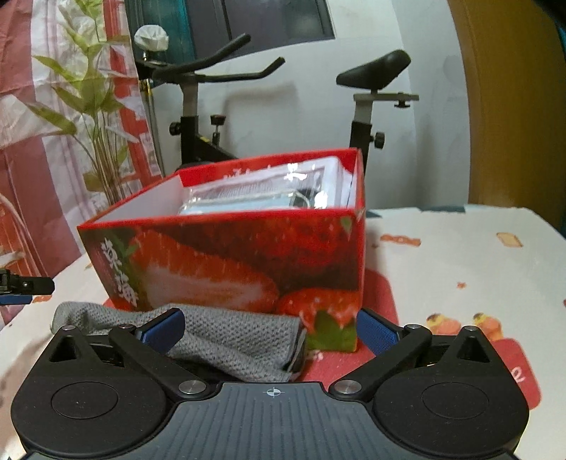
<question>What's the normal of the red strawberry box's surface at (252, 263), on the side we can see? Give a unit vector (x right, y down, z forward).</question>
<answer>[-0.28, 0.43, -0.86]</answer>
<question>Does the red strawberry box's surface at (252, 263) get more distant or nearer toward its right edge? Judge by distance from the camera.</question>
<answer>nearer</answer>
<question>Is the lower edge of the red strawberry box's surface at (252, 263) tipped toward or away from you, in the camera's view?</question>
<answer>away from me</answer>
